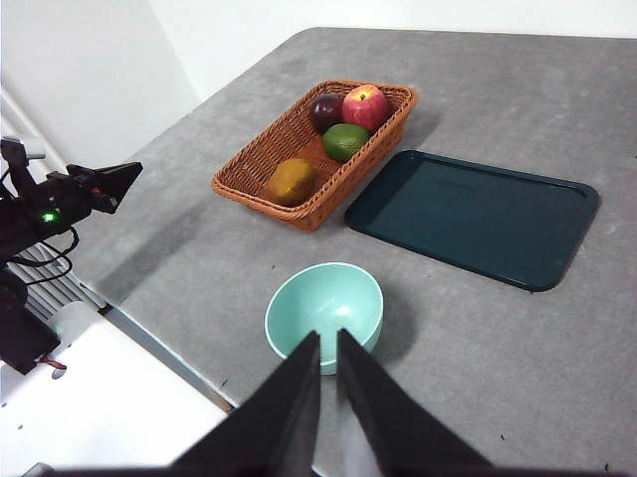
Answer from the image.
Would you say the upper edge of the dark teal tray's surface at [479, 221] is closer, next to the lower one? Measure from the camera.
no
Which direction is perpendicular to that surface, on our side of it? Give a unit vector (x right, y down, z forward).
(-0.28, -0.68, -0.68)
